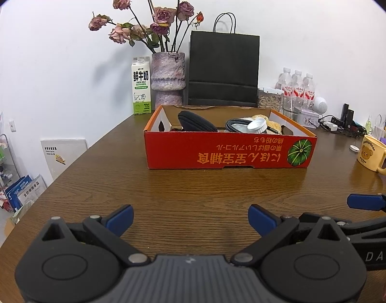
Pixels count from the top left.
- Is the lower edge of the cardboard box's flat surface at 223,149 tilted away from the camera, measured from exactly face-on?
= yep
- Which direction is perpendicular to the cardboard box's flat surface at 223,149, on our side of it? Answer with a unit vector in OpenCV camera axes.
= [0.04, 0.48, -0.87]
